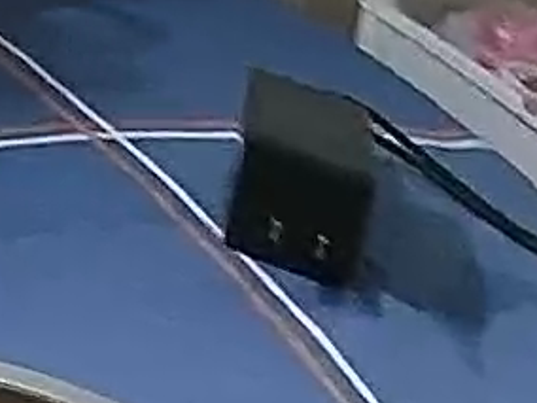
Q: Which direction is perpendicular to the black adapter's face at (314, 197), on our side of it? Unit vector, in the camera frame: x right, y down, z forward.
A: [0.02, 0.38, -0.92]
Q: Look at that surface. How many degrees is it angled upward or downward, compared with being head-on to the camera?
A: Down by 22°
